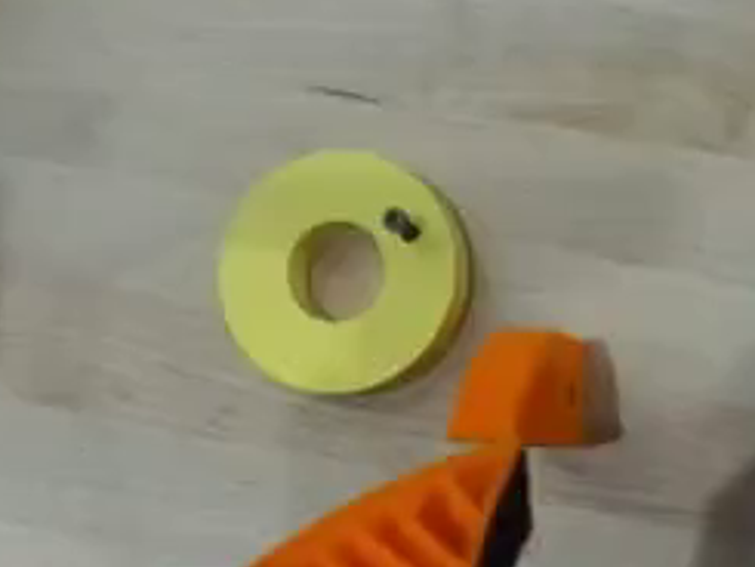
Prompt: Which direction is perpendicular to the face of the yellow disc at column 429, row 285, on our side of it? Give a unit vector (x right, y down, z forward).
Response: [-0.41, -0.16, -0.90]

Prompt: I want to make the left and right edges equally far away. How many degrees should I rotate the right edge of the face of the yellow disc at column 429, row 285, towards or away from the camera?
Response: Turn it 22 degrees away from the camera

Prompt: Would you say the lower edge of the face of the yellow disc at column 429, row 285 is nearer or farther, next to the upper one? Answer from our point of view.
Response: Nearer

